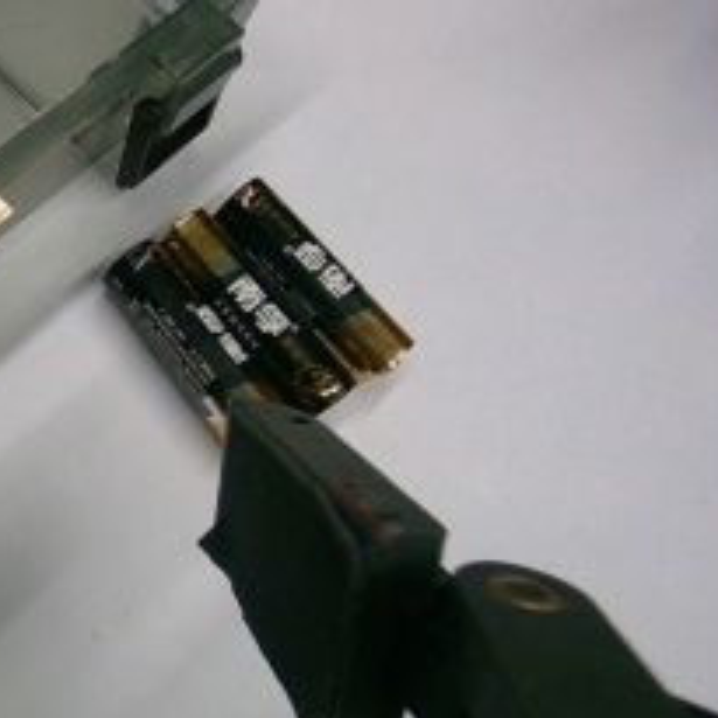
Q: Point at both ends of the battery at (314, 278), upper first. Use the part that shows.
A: (235, 192) and (395, 367)
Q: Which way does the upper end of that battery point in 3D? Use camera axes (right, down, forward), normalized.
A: (-0.63, -0.76, -0.13)
